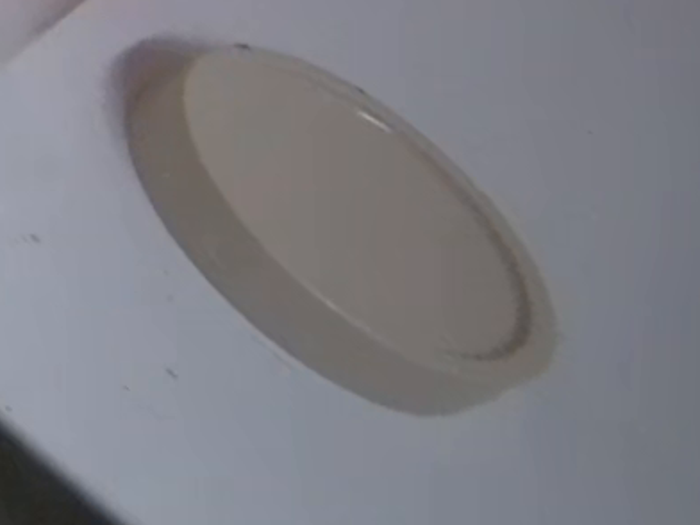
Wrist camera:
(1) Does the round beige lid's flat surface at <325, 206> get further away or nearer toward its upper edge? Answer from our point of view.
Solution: Further away
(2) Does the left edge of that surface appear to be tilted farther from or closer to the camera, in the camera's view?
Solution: Closer
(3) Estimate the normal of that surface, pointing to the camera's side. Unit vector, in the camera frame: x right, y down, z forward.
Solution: (0.68, -0.46, -0.57)
